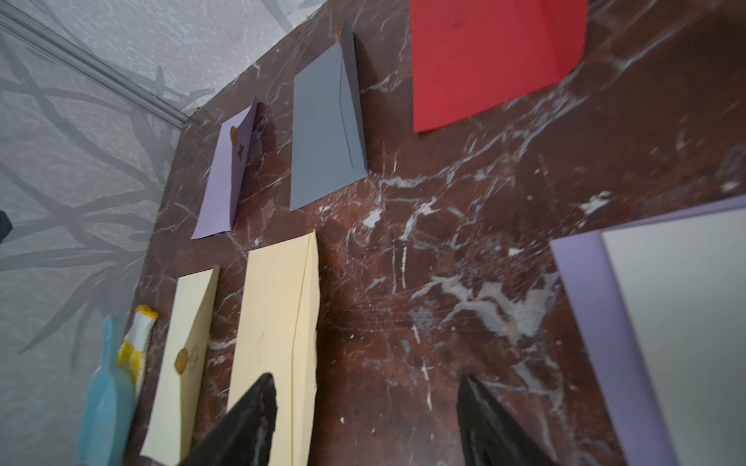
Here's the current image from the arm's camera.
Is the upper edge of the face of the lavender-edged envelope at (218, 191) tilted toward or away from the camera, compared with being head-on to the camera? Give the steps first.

Normal (right, down, forward): [-0.53, -0.30, -0.80]
Result: Away from the camera.

